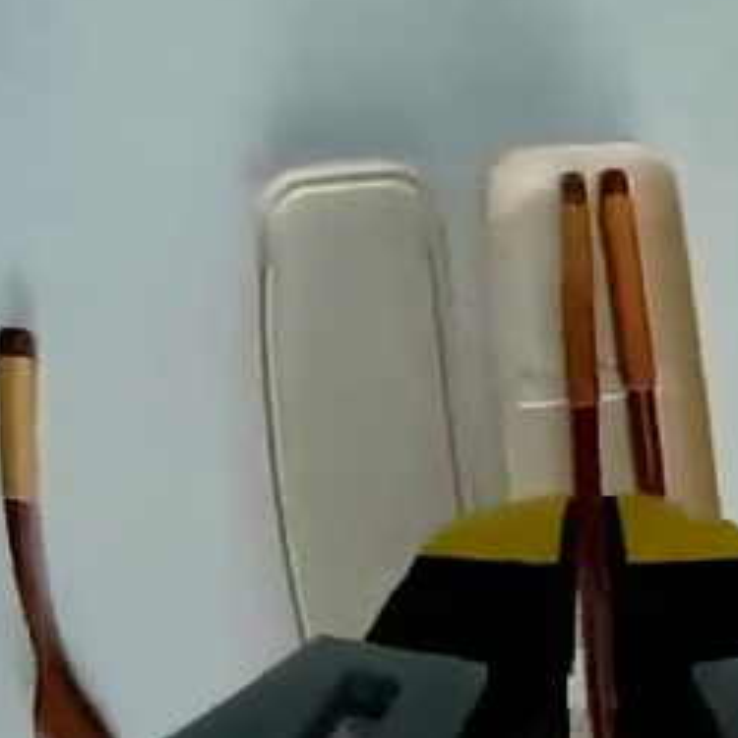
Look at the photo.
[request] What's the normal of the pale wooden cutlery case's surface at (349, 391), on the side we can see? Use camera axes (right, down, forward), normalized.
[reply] [-0.20, -0.09, -0.98]
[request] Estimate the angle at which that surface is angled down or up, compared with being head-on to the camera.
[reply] Up by 3 degrees
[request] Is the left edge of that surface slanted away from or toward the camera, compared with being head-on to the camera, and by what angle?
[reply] Away by 13 degrees
